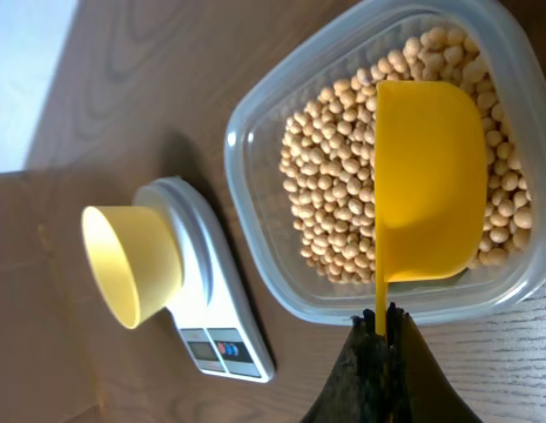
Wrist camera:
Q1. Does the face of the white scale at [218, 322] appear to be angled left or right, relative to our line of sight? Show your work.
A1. Normal (right, down, forward): (-0.74, 0.33, -0.58)
Result: Left.

